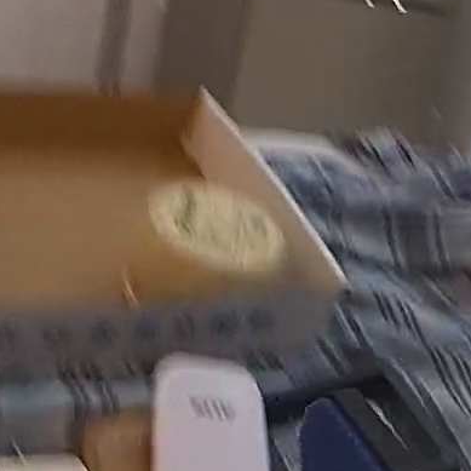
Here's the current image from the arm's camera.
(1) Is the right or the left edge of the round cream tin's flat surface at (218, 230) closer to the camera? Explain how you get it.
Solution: Normal (right, down, forward): x=0.30, y=-0.80, z=-0.52
Result: left
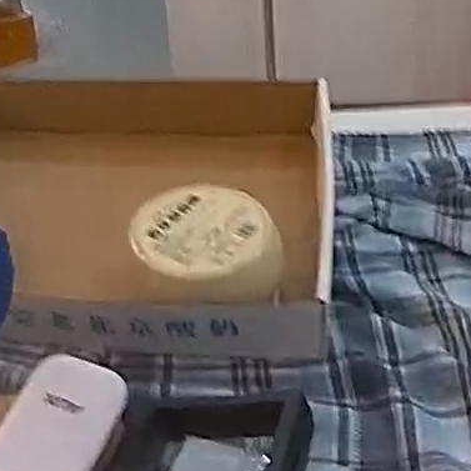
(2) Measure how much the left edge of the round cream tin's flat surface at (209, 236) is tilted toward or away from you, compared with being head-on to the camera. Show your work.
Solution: Normal (right, down, forward): x=-0.06, y=-0.75, z=-0.66
Result: away by 6 degrees
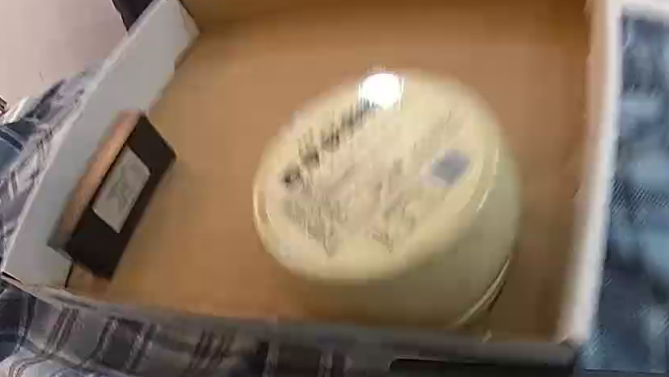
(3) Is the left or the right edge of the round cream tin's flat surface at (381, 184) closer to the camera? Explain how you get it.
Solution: Normal (right, down, forward): x=-0.33, y=-0.58, z=-0.75
Result: right
